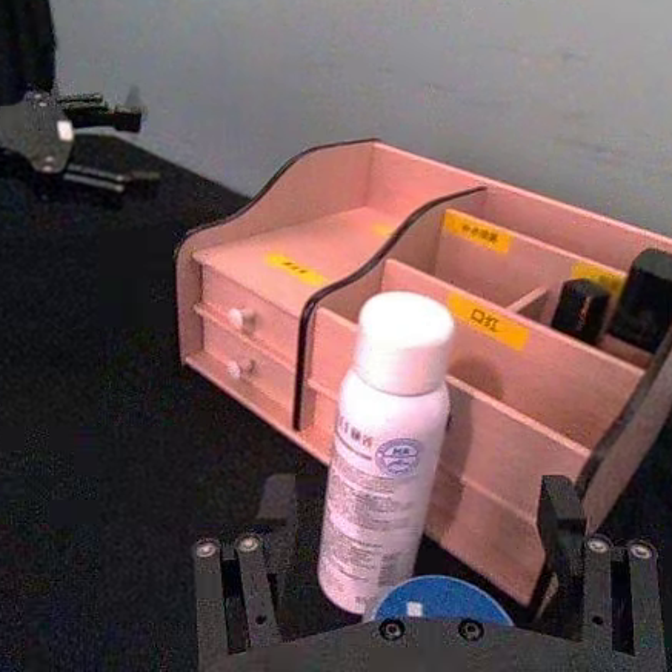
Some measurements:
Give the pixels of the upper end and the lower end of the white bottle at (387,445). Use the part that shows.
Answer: (414,293) and (357,614)
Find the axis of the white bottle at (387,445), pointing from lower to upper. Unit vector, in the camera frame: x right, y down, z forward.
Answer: (0.10, -0.87, -0.48)
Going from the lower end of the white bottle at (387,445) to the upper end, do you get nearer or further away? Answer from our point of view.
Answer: nearer
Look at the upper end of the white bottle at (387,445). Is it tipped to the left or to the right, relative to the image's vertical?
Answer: to the right
